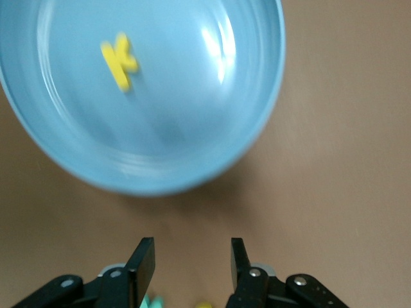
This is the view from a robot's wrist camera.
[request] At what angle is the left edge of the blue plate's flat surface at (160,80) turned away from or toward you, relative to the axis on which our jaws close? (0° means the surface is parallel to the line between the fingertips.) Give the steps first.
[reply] Normal (right, down, forward): [-0.06, 0.19, -0.98]
Line between the fingertips: [1.00, -0.02, -0.01]
Result: Away from me by 3°
